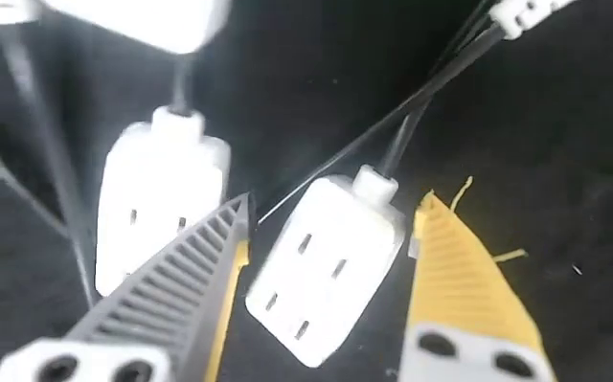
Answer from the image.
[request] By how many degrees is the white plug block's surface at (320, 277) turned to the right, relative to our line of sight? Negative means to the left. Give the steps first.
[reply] Normal (right, down, forward): (-0.38, 0.29, -0.88)
Result: -24
